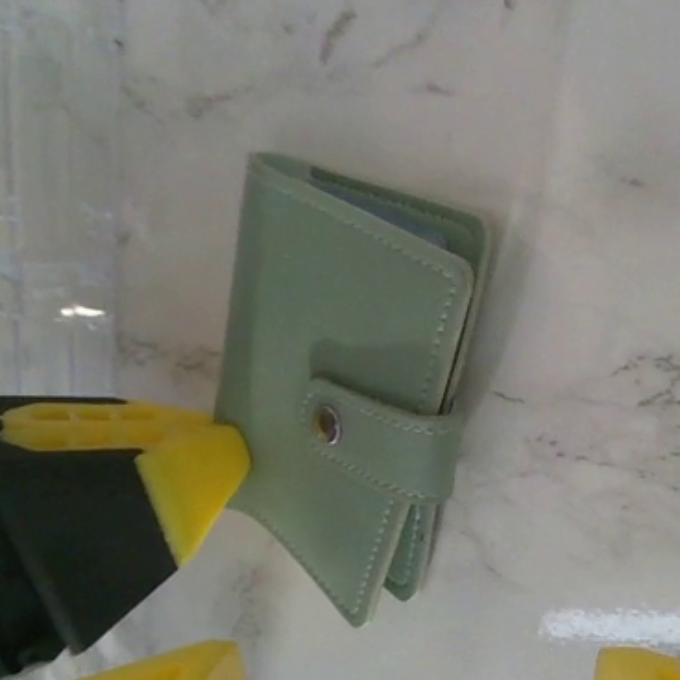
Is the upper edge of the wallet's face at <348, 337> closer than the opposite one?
Yes

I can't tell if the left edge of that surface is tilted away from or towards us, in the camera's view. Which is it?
Away

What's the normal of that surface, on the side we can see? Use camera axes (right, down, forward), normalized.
x=-0.72, y=0.15, z=-0.67

